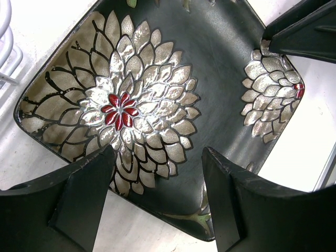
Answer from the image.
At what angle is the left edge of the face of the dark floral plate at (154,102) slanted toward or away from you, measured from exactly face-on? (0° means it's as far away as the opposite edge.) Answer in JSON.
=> {"direction": "toward", "degrees": 19}
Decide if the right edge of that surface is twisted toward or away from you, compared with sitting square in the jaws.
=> Away
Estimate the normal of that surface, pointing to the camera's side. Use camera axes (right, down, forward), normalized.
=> (0.38, 0.07, -0.92)
